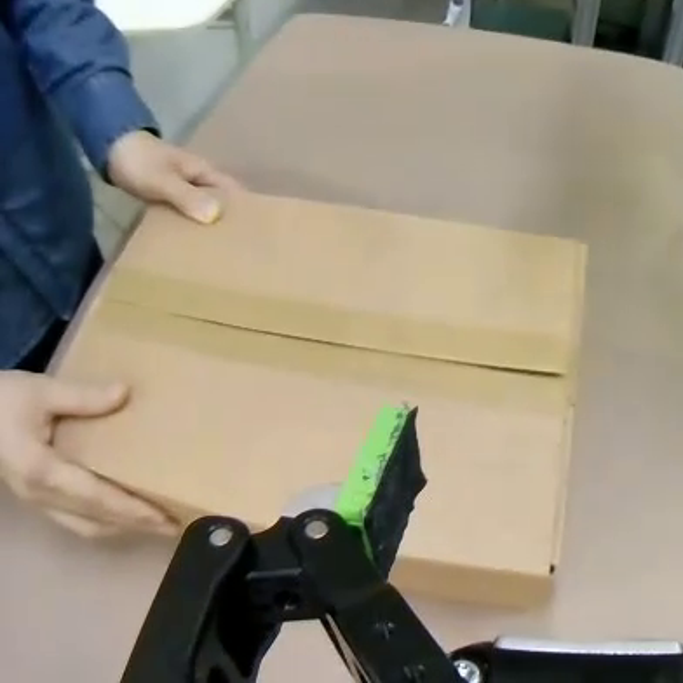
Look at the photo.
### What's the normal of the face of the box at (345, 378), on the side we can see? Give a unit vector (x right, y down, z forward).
(-0.14, -0.55, -0.82)

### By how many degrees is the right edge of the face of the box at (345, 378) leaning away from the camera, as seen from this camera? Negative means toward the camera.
-9

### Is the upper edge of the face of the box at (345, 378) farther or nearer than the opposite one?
farther

